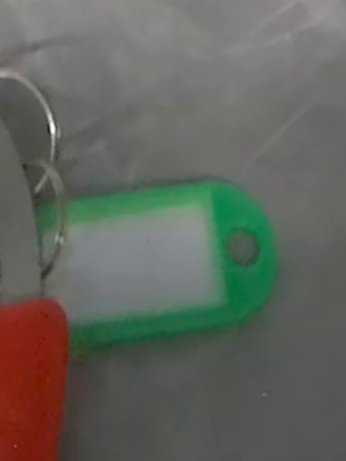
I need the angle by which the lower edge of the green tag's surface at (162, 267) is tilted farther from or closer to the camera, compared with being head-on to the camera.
12 degrees closer
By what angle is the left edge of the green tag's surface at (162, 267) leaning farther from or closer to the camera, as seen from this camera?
1 degree closer
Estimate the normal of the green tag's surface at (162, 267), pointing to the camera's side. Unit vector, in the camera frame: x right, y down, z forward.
(0.03, -0.23, -0.97)
